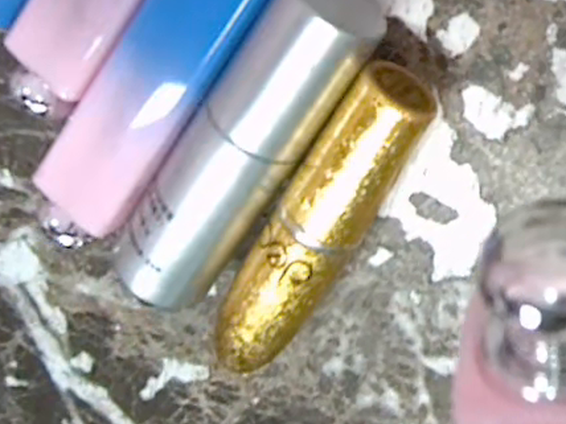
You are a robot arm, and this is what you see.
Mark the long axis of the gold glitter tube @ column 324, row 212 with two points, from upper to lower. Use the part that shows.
column 407, row 72 and column 230, row 369
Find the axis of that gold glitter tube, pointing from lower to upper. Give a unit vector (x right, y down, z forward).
(0.44, -0.73, -0.52)
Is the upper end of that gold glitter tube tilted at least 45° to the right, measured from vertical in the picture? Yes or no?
No
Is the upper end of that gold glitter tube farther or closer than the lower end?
Closer
